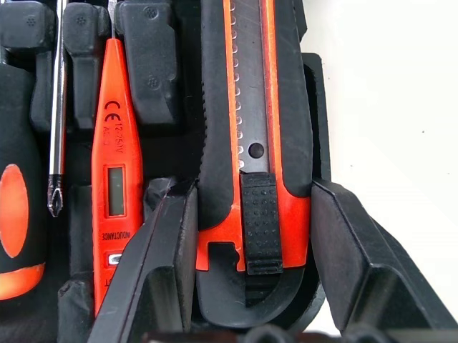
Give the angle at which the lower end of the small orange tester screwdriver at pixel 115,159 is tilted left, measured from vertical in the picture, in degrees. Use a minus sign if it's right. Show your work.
Ends: lower 113,312; upper 118,1
Result: 1
